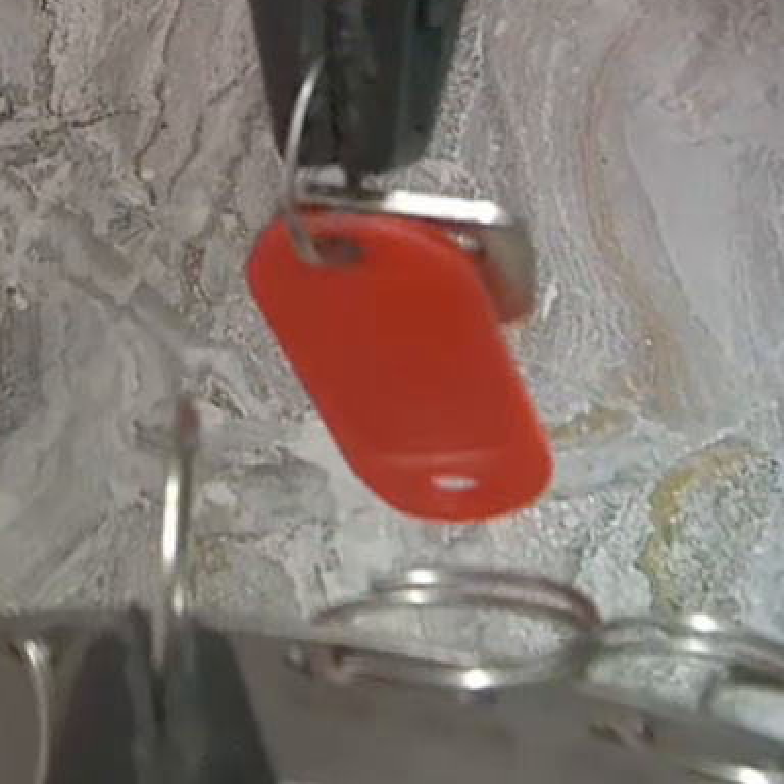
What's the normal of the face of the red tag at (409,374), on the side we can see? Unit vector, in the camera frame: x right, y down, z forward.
(-0.08, 0.85, -0.52)
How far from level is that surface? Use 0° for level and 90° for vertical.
88°
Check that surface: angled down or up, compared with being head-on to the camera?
down
